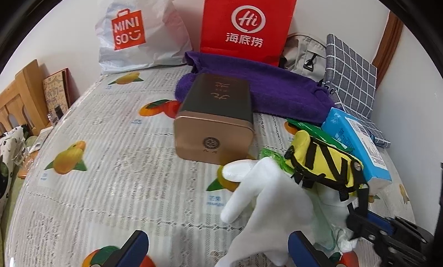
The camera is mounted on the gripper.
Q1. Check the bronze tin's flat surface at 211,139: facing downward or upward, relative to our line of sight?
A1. Down

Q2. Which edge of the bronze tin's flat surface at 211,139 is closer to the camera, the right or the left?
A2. Right

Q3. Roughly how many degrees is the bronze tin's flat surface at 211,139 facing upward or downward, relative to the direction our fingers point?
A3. Down by 40 deg

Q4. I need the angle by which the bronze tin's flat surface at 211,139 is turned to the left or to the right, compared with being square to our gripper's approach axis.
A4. Left by 6 deg

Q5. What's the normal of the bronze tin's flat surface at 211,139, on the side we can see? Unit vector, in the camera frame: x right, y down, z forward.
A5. [-0.07, 0.62, -0.78]

